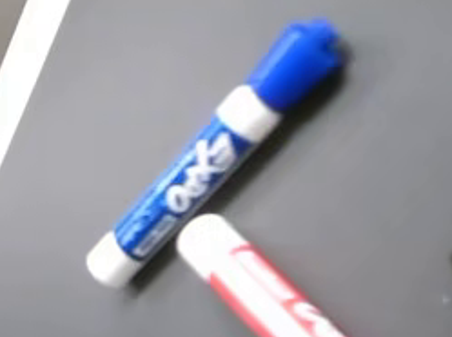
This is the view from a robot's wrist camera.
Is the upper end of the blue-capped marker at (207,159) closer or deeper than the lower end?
closer
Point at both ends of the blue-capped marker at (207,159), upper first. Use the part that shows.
(331,25) and (97,279)
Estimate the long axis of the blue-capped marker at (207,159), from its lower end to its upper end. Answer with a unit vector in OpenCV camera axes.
[0.63, -0.67, -0.39]
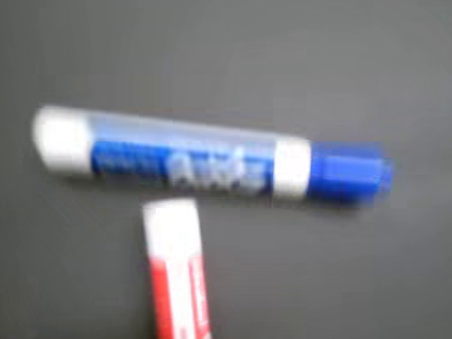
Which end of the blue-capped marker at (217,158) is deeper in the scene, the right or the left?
the left end
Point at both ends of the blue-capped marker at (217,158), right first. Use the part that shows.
(390,179) and (32,136)
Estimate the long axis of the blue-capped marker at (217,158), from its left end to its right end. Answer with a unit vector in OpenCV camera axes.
[0.99, 0.12, -0.10]
